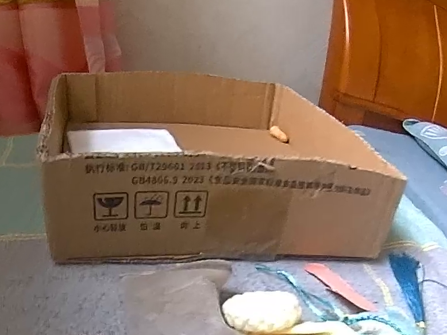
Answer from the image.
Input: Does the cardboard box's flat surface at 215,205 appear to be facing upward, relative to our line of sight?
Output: No
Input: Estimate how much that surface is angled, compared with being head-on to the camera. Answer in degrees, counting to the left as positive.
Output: -18
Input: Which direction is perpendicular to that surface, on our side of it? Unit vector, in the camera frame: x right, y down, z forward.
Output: (0.29, 0.44, -0.85)
